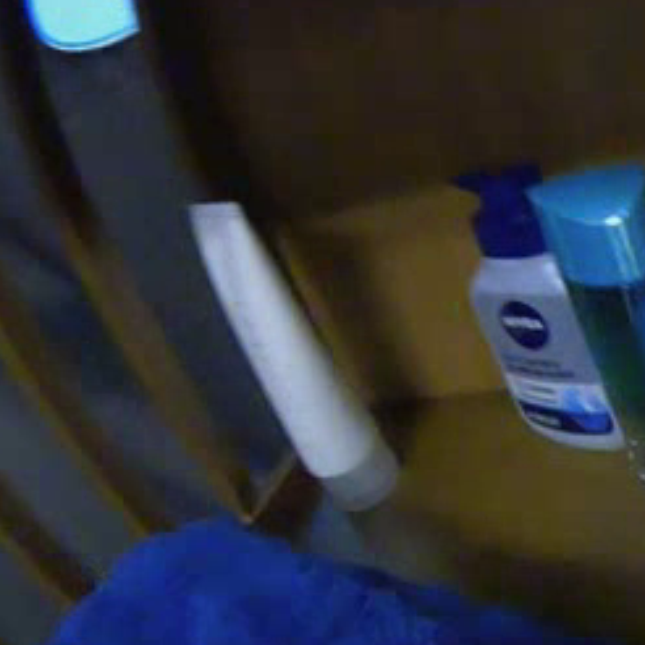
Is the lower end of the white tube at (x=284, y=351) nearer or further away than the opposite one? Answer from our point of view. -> further away
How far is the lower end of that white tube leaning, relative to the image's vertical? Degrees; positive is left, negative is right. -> -29
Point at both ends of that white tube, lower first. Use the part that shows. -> (x=379, y=502) and (x=207, y=197)
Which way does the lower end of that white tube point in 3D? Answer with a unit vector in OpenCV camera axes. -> x=0.43, y=0.83, z=0.35
